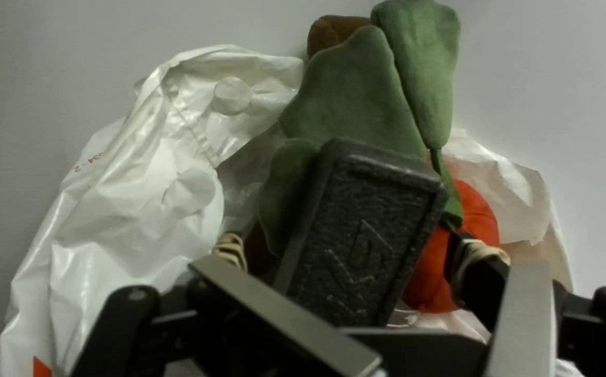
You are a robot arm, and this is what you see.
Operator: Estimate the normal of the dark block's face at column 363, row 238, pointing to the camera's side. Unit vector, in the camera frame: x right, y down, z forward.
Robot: x=0.10, y=0.27, z=-0.96
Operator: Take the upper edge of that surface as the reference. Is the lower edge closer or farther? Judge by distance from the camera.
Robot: farther
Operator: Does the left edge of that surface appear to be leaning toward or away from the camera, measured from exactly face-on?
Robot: toward
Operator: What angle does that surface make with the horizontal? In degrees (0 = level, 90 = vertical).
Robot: 12°
